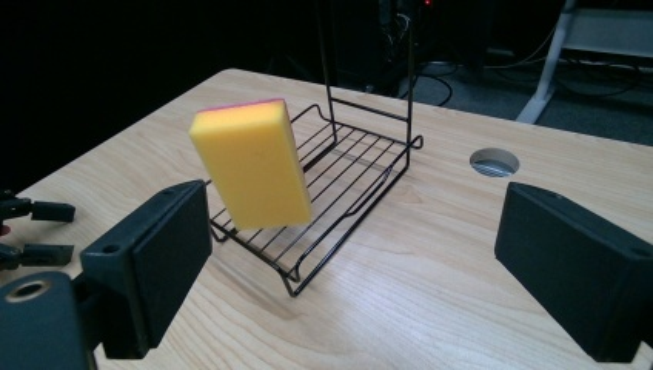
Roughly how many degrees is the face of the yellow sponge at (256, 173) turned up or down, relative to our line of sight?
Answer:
Down by 40 degrees.
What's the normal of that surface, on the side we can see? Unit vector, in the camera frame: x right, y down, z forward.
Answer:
(0.01, 0.66, -0.75)
